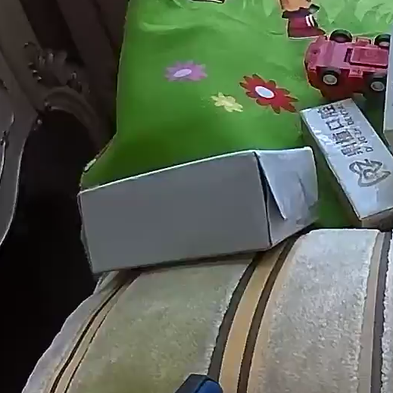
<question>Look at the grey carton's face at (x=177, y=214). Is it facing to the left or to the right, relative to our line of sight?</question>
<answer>to the left</answer>
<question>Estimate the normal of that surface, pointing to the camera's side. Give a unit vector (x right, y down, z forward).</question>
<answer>(-0.52, 0.05, -0.85)</answer>
